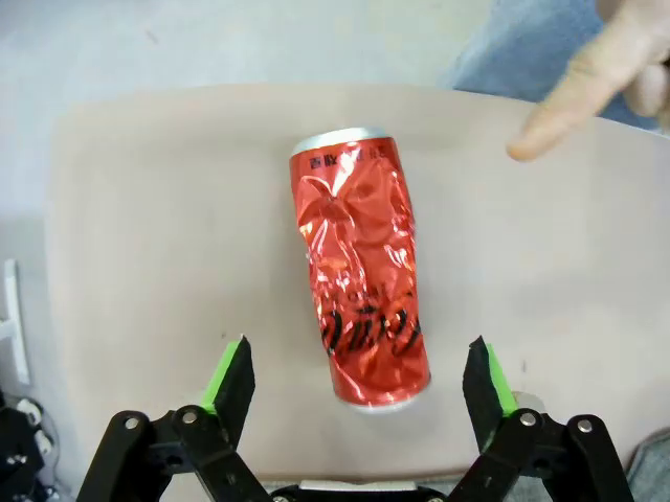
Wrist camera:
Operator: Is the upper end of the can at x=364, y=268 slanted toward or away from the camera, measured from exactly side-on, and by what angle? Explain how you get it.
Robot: Ends: upper x=346, y=129; lower x=379, y=407
Axis, lower to upper (right, down, forward): (-0.12, -0.99, -0.02)
Result: 5 degrees toward the camera
